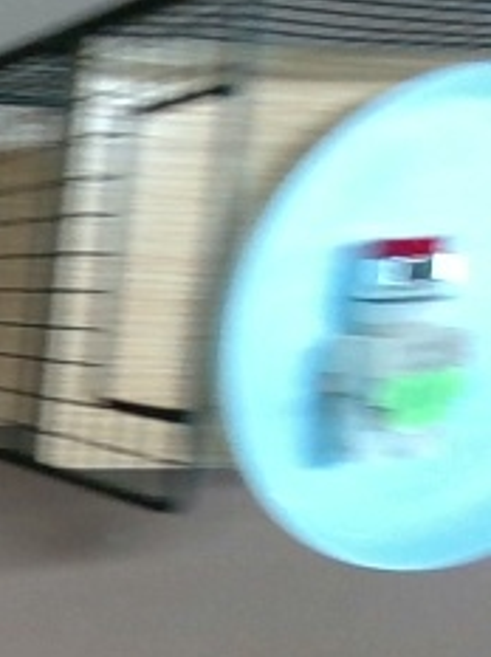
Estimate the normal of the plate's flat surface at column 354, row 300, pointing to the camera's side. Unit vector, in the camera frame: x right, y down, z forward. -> x=0.58, y=0.10, z=-0.81
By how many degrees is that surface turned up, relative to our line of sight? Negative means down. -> -7
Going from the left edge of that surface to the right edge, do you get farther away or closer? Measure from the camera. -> farther away
